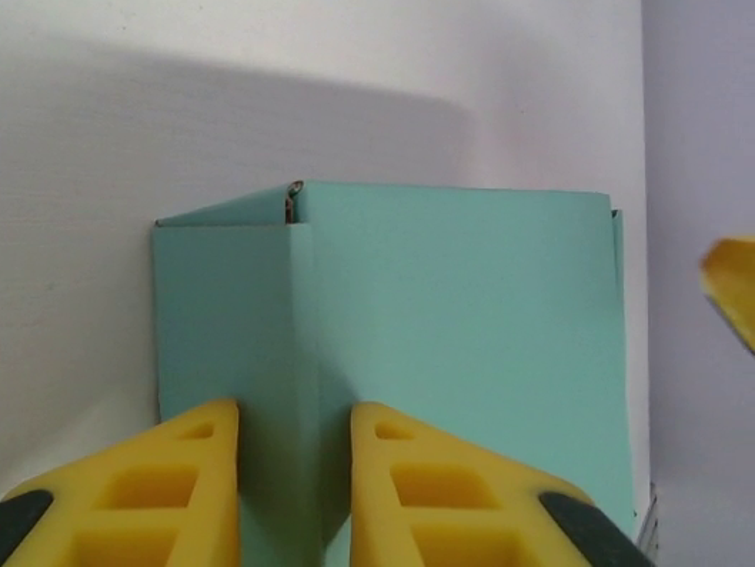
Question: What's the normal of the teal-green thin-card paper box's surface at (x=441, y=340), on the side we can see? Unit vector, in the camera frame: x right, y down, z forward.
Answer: (0.79, -0.02, -0.61)

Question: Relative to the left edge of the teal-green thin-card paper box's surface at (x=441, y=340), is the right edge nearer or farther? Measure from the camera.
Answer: farther

